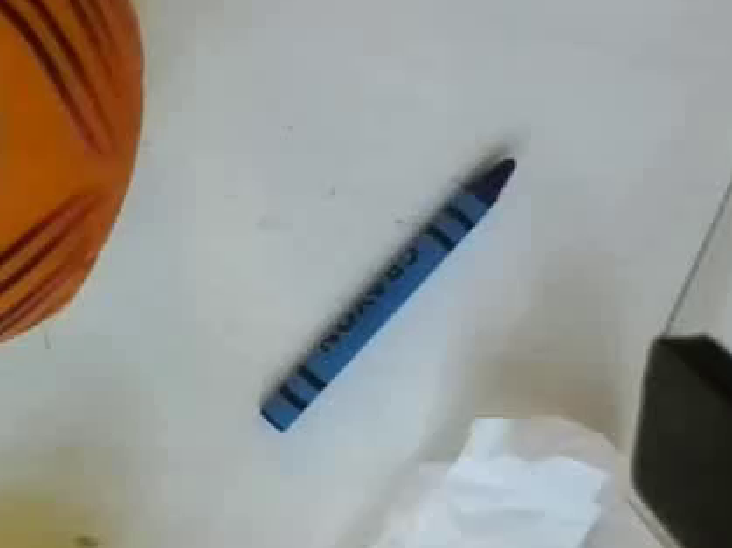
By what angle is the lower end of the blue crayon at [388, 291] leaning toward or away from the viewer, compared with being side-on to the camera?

6° toward the viewer

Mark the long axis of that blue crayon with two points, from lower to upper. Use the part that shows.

[267, 422] and [512, 156]

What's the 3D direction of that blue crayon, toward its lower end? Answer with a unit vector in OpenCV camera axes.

(-0.66, 0.74, -0.09)

